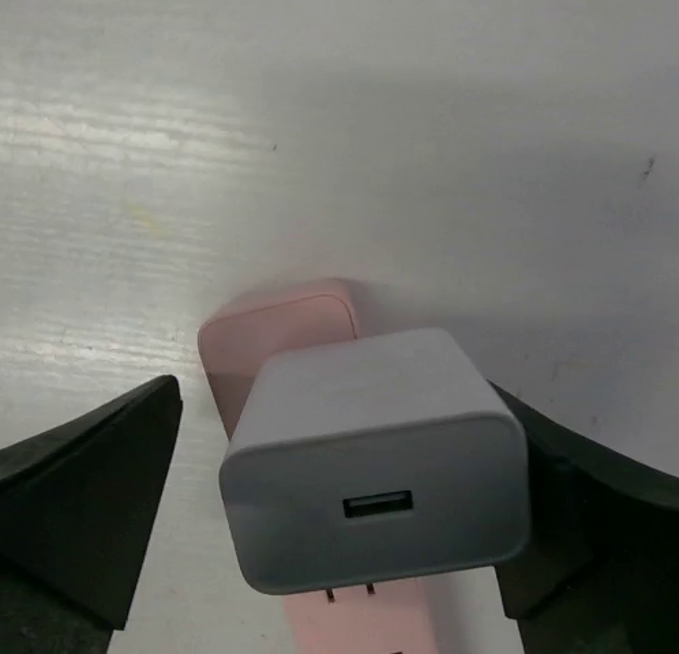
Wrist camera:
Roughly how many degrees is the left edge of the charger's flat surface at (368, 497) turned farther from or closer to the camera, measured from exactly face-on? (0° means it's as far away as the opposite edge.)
closer by 3 degrees
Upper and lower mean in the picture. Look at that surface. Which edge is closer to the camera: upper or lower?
upper
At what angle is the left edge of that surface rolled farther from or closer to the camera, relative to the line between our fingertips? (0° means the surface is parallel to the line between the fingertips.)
closer by 1 degree
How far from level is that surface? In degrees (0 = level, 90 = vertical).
3 degrees
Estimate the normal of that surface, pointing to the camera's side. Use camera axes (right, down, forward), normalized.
x=0.00, y=0.21, z=-0.98
